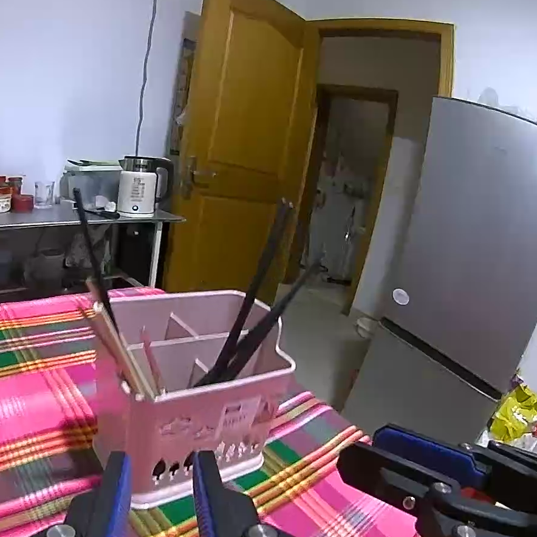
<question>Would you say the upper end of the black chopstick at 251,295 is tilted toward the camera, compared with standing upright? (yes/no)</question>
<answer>No</answer>
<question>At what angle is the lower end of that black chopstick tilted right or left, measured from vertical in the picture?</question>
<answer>23° left</answer>
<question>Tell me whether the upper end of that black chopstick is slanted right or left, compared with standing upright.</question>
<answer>Right</answer>
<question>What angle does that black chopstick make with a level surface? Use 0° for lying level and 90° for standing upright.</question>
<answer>77°</answer>
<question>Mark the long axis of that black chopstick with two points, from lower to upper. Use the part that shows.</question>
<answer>210,389 and 289,201</answer>
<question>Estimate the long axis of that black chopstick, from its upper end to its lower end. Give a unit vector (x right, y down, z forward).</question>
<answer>(-0.39, 0.92, 0.05)</answer>
